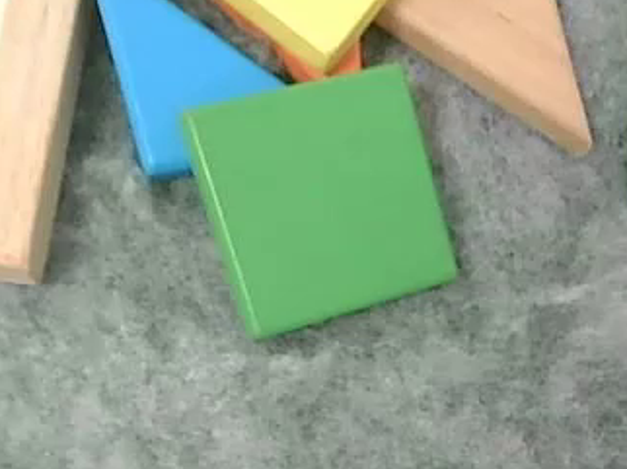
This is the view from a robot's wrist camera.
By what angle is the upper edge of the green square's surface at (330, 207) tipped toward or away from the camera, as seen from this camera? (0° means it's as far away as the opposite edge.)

away by 15°

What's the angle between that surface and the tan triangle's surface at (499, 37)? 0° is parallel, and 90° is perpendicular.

5°

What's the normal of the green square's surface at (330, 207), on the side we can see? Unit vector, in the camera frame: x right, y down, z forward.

x=0.04, y=-0.22, z=-0.97

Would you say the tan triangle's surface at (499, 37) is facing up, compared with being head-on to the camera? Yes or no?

yes

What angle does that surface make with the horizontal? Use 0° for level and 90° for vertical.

3°

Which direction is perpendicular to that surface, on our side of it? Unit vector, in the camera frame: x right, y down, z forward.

x=0.02, y=-0.30, z=-0.95

